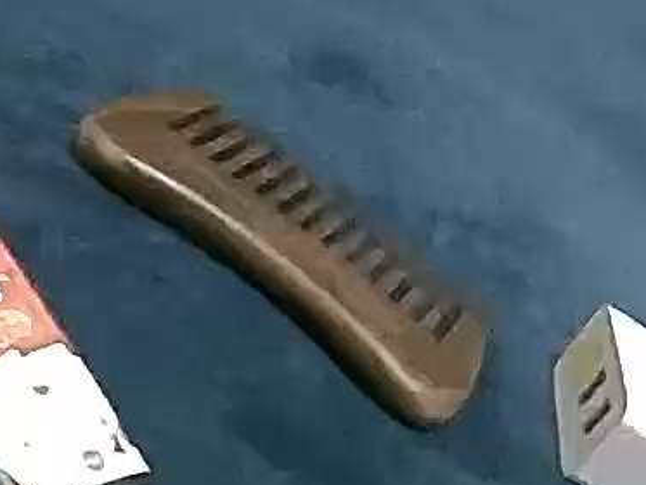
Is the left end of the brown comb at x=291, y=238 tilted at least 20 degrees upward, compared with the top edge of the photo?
Yes.

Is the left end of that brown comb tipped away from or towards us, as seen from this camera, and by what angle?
Away by 10 degrees.

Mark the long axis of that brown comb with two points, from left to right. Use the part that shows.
x=101, y=93 and x=468, y=400

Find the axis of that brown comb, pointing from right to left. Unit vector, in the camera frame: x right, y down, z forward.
(-0.75, -0.64, 0.15)

